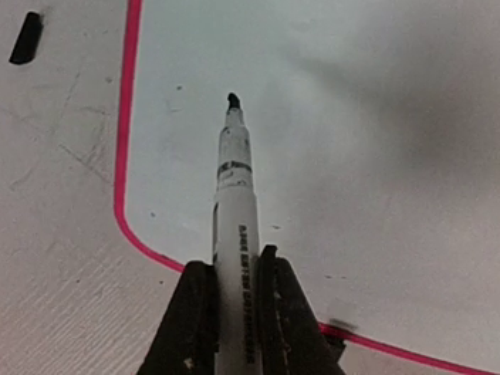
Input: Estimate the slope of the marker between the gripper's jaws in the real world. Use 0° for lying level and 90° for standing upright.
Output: 30 degrees
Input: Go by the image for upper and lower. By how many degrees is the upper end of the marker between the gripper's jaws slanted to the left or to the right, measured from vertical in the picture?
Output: left by 1 degree
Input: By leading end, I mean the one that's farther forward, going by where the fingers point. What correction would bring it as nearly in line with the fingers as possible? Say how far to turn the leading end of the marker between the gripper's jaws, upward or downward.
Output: turn it down by 2 degrees
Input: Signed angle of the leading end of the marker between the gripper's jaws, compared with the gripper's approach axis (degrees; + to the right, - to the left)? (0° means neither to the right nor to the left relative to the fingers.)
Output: -1
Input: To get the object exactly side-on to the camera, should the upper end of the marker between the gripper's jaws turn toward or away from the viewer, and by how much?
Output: turn it toward the viewer by 42 degrees
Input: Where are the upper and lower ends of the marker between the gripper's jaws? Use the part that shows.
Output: 232,94 and 238,374
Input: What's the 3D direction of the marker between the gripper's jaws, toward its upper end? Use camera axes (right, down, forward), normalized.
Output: x=-0.04, y=-0.72, z=0.69
